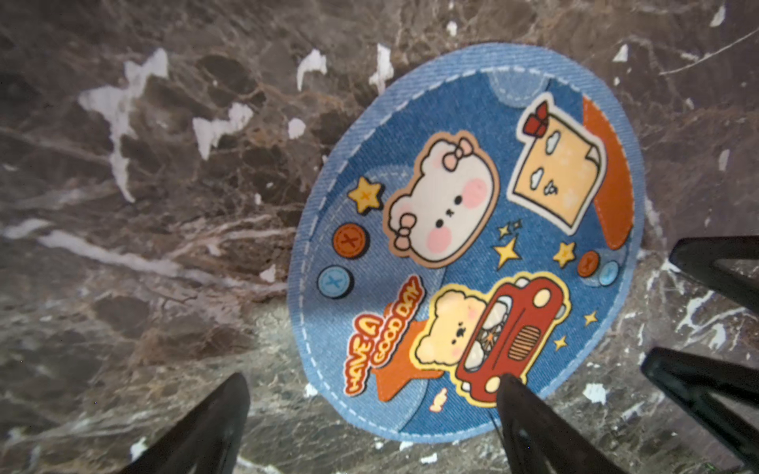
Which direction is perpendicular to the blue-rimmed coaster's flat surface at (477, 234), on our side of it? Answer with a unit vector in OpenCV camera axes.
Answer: [0.25, 0.29, -0.92]
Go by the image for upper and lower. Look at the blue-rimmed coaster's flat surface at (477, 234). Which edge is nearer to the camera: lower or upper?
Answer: the upper edge
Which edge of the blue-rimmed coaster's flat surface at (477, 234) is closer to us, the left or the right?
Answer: the left edge
